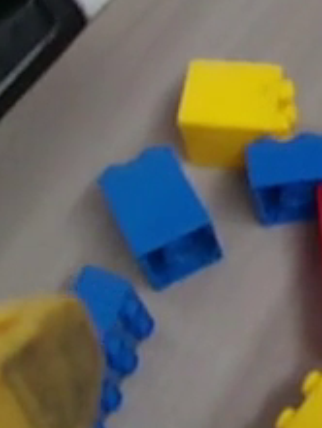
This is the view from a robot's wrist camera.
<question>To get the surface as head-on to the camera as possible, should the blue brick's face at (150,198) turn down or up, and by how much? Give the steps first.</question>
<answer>Normal (right, down, forward): [-0.25, -0.49, -0.83]
Result: turn it down by 32 degrees</answer>
